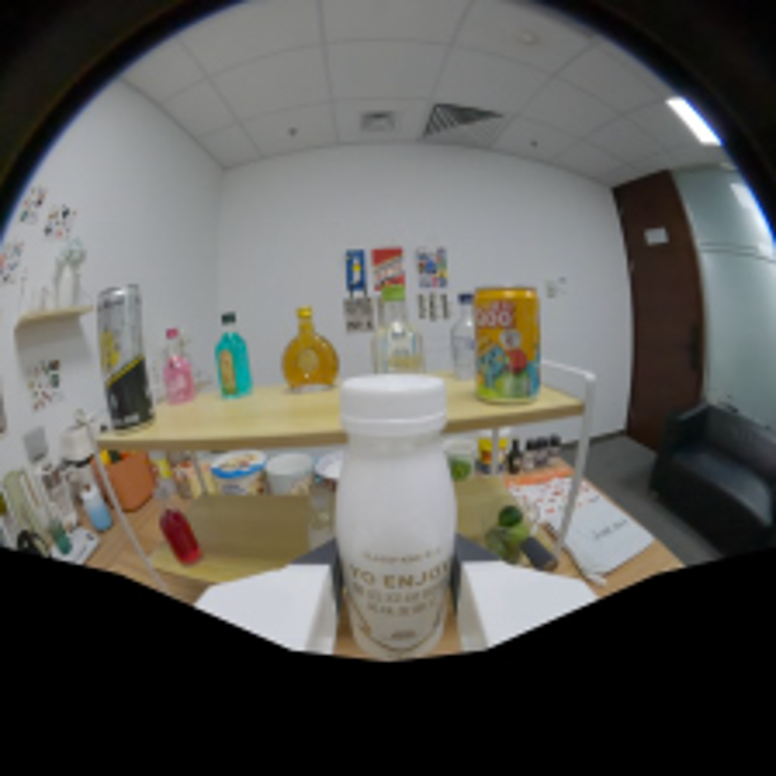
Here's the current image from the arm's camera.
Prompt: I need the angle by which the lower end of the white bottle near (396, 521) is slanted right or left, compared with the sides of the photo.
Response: 3 degrees right

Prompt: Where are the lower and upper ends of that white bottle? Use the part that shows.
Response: (403, 659) and (389, 377)

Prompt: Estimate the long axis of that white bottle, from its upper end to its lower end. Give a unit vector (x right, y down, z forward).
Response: [0.05, 1.00, 0.07]

